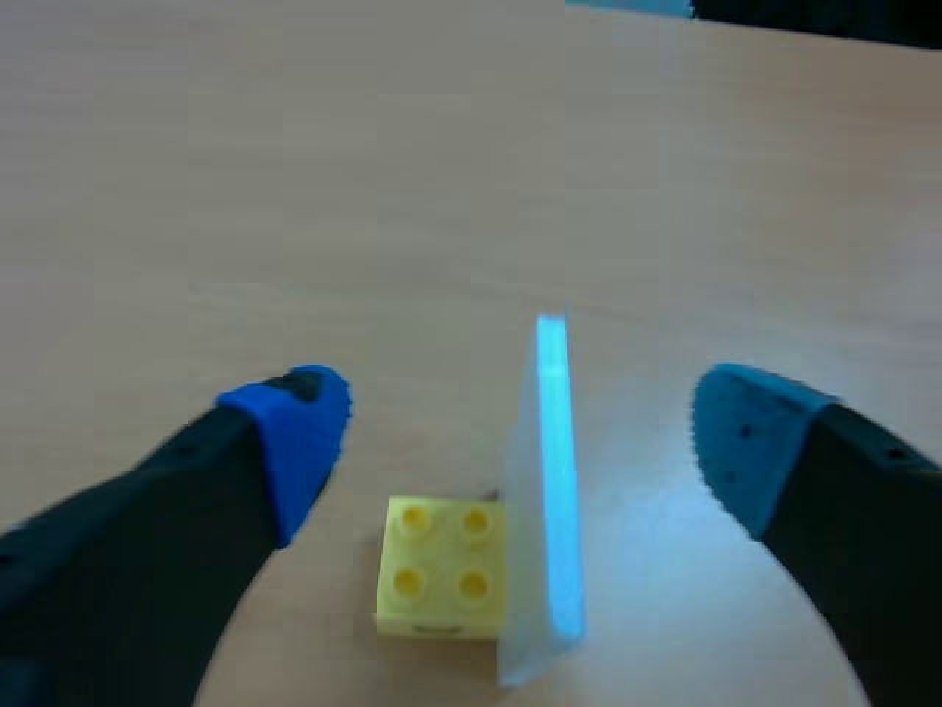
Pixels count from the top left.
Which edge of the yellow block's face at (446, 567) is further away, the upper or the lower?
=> Upper
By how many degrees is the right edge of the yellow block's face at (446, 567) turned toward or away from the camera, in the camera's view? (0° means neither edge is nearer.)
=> 3 degrees away
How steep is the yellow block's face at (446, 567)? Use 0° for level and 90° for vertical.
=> 1 degree
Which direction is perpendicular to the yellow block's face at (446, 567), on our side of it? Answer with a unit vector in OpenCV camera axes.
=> (0.08, -0.56, -0.82)
